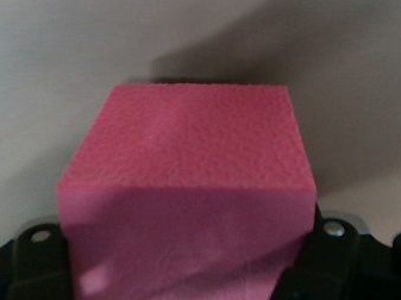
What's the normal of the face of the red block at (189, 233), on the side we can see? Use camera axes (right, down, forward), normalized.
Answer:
[-0.05, 0.50, -0.87]
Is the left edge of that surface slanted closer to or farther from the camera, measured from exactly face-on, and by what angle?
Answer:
Farther by 4 degrees
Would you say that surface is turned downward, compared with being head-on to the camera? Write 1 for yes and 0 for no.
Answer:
1
